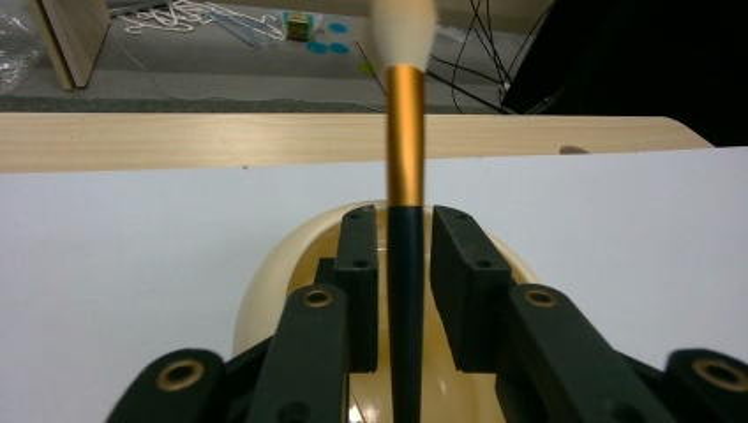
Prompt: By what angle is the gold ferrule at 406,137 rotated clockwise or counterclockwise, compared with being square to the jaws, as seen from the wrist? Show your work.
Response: Ends: upper 406,65; lower 407,205
Axis, lower to upper (right, down, forward): [-0.01, -1.00, -0.03]
Fingers: [0.00, -0.30, 0.95]
Result: 0 deg.

